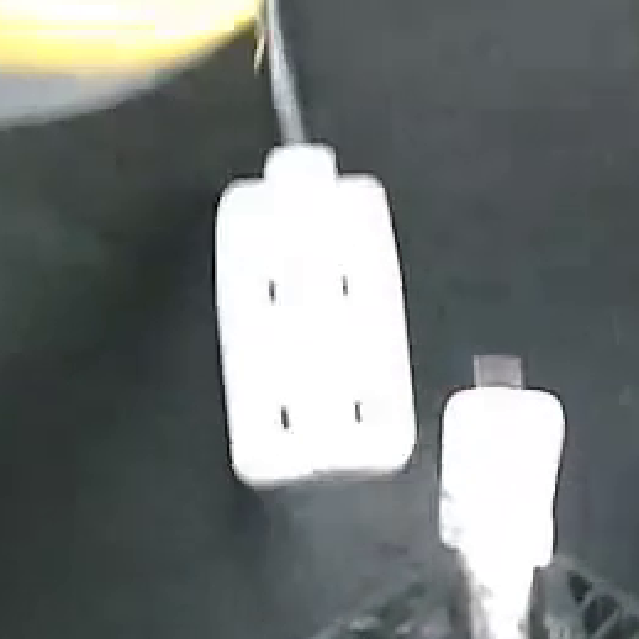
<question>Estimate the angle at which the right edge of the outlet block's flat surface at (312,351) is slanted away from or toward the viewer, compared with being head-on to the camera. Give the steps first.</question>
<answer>Normal (right, down, forward): x=-0.06, y=-0.19, z=-0.98
Result: toward the viewer by 4 degrees</answer>
